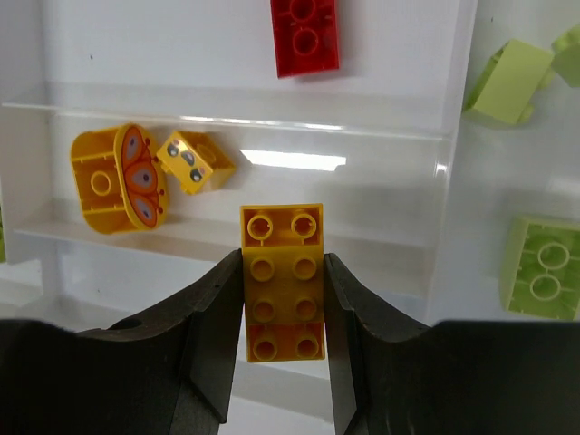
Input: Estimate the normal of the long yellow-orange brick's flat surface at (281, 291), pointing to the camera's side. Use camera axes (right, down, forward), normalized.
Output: (-0.03, 0.08, -1.00)
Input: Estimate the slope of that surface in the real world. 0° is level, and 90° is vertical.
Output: 15 degrees
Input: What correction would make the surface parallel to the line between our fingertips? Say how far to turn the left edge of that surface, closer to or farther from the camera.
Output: 0 degrees
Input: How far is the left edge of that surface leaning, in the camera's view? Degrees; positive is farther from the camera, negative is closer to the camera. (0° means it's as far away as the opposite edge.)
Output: 3
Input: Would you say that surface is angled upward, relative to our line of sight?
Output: no
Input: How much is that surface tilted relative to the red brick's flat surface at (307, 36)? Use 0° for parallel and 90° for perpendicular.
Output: 11 degrees
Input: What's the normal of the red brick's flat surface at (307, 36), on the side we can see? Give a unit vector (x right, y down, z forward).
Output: (-0.21, 0.14, -0.97)
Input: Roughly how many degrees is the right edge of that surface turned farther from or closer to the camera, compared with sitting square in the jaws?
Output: 11 degrees closer to the camera
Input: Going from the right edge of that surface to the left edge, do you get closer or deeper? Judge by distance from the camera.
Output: deeper
